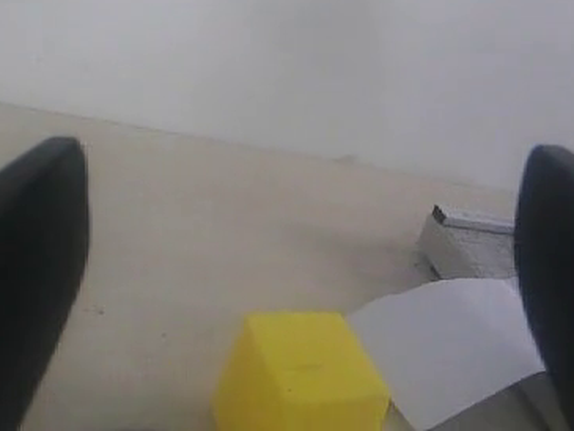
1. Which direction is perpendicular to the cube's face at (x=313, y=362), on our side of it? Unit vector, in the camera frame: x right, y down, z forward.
[0.31, -0.82, -0.48]
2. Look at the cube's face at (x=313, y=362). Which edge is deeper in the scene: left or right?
the right edge
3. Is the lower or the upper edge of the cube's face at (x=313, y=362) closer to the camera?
the lower edge
